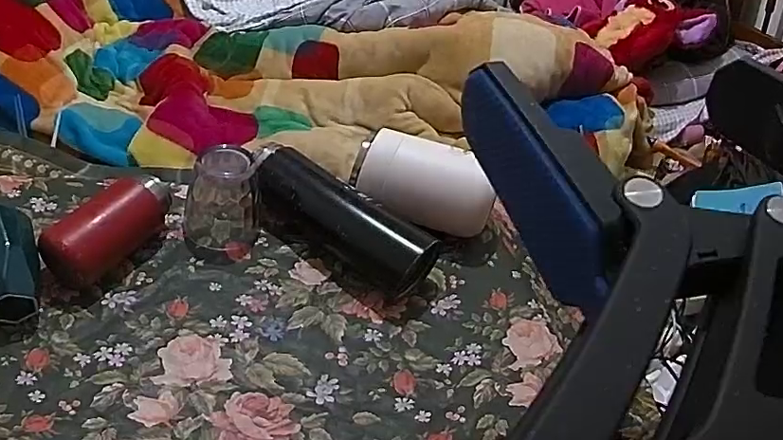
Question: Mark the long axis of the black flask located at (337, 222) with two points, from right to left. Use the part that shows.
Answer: (425, 278) and (250, 162)

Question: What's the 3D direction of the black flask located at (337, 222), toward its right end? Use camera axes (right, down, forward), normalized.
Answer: [0.78, 0.50, -0.37]

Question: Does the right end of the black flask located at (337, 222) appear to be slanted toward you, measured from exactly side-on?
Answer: Yes

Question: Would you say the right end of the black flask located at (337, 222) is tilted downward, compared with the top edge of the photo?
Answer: Yes

